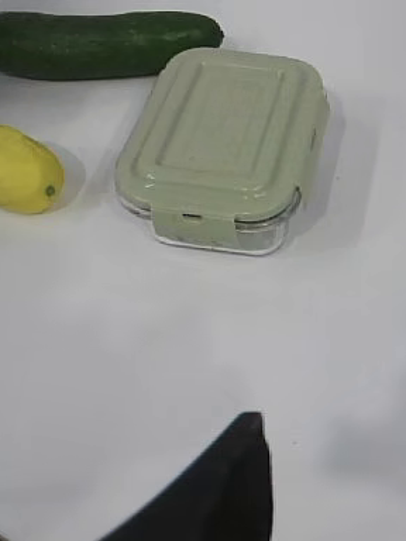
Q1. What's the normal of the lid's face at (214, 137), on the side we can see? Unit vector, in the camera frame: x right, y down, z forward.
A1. (-0.15, -0.61, -0.78)

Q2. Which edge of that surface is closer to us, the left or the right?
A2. the right edge

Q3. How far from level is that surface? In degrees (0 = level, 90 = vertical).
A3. 1 deg

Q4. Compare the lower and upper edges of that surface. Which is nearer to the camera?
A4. the lower edge

